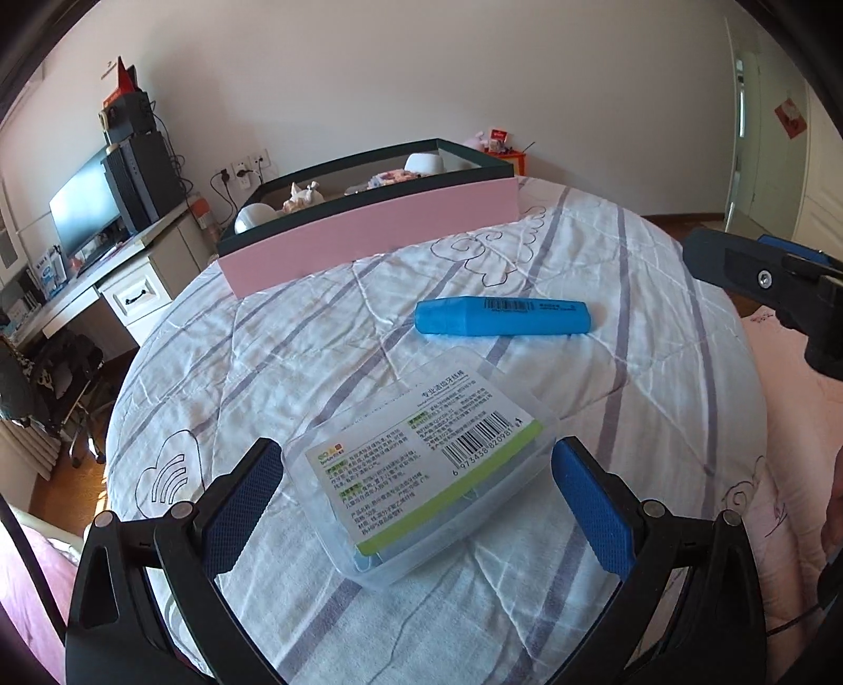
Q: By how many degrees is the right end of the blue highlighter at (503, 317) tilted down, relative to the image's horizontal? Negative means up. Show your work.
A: Ends: right (591, 320); left (414, 316)
Result: 1
